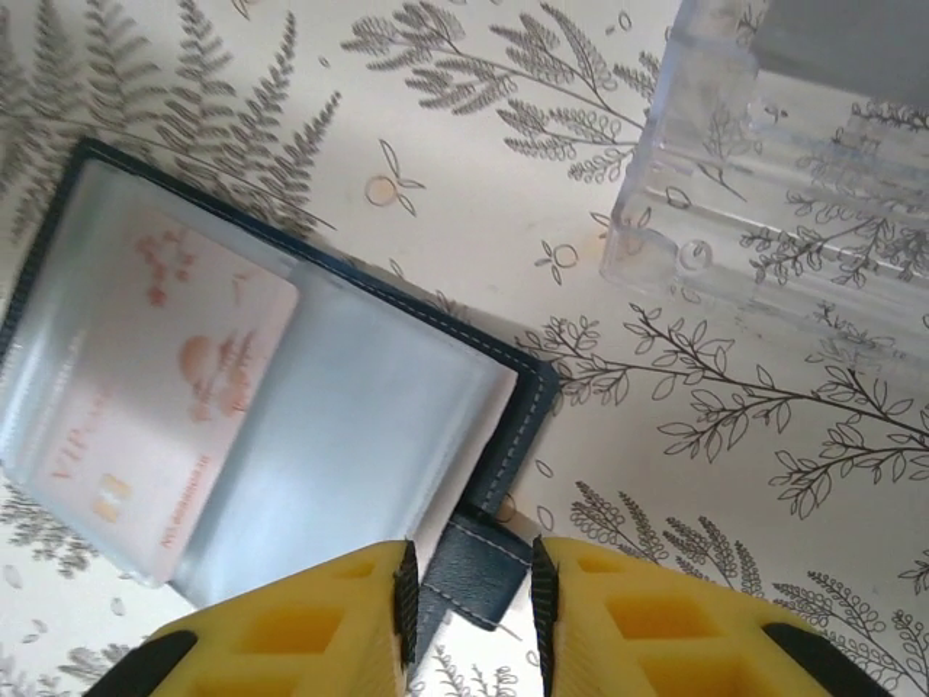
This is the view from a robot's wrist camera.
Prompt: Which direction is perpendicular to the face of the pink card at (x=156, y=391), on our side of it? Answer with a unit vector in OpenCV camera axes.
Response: x=-0.24, y=-0.01, z=-0.97

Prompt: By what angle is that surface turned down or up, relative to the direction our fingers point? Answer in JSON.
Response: {"direction": "up", "degrees": 26}

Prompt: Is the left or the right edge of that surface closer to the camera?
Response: the right edge

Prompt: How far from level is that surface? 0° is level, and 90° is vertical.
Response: 1 deg

